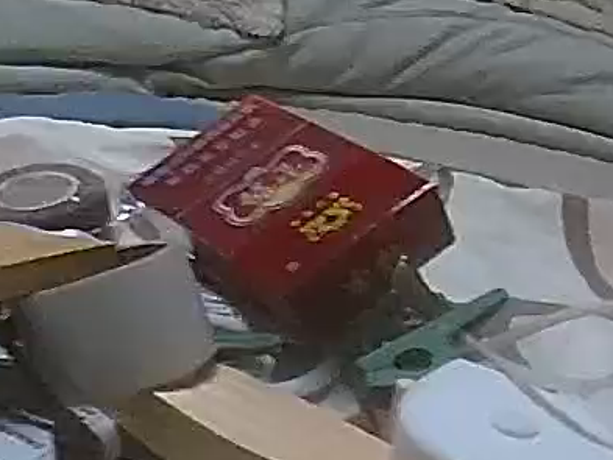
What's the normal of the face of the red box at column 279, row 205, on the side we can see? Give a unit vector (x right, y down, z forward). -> [-0.36, -0.69, -0.62]
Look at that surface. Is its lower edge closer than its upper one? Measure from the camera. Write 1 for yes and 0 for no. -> 1
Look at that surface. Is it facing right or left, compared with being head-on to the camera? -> Left
